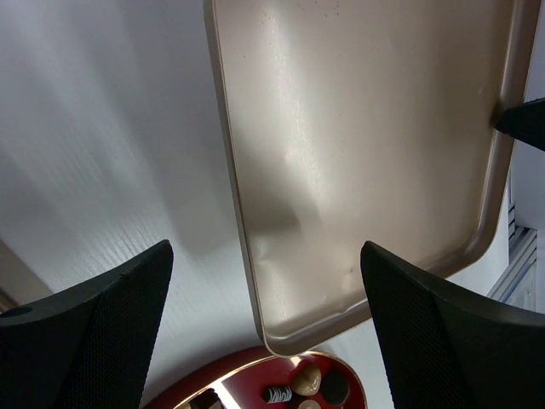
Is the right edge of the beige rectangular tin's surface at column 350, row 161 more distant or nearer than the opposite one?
More distant.
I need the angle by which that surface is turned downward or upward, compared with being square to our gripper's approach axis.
32° up.
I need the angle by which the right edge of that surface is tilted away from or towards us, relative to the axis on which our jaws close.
25° away.
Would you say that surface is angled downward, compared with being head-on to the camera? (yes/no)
Yes.
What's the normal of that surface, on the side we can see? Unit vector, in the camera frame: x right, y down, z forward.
x=0.43, y=0.28, z=-0.86
